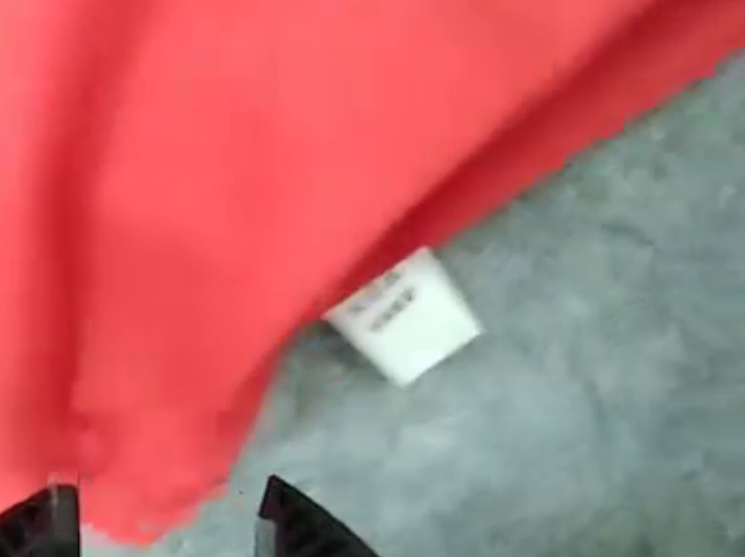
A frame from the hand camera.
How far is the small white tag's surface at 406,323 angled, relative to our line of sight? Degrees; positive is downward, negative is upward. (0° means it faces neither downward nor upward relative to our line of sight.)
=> 19
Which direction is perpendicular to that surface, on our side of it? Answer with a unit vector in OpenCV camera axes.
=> [0.23, 0.27, -0.93]
